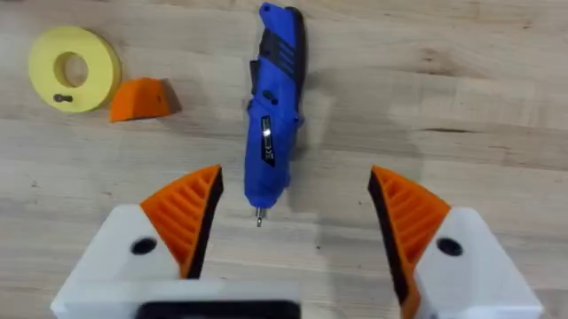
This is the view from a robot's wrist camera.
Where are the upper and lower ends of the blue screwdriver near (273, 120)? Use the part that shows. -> (288, 6) and (259, 226)
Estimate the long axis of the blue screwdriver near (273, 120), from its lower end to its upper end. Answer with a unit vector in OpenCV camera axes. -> x=0.14, y=-0.98, z=-0.13
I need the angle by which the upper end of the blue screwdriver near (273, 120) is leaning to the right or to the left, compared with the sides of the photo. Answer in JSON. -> {"direction": "right", "degrees": 8}
